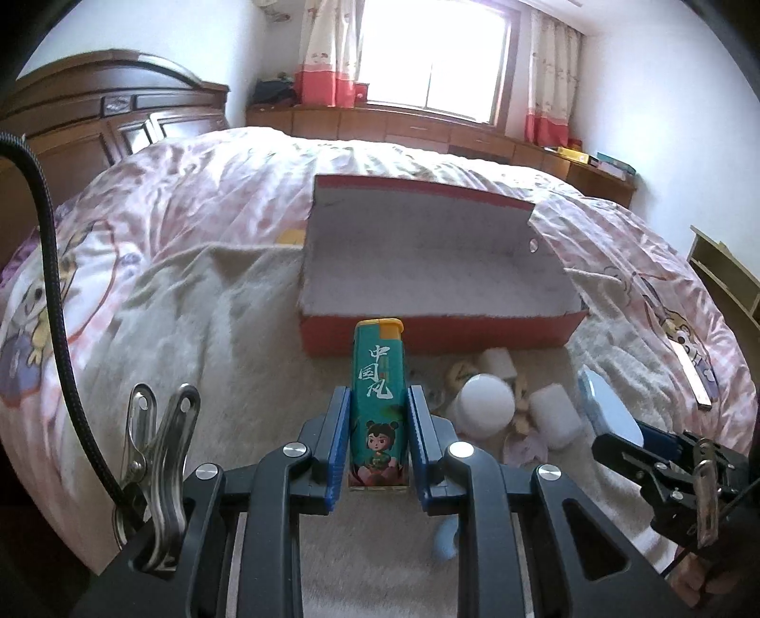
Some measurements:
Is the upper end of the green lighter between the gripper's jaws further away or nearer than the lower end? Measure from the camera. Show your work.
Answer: Ends: upper (378, 318); lower (380, 487)
Axis, lower to upper (right, down, forward): x=-0.01, y=-0.81, z=0.58
Result: Further away
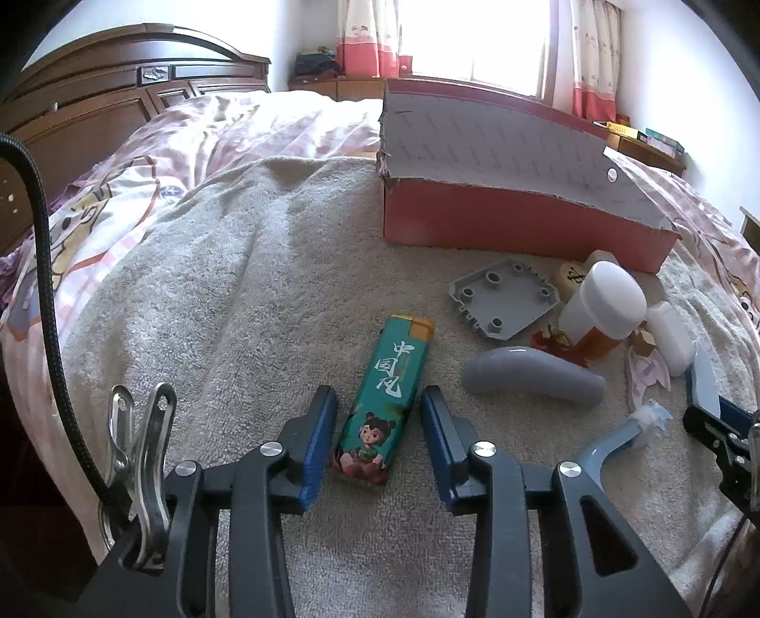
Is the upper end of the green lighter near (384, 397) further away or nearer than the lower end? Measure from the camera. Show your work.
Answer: Ends: upper (414, 315); lower (353, 479)
Axis, lower to upper (right, down, forward): x=0.33, y=-0.74, z=0.59
Result: Further away
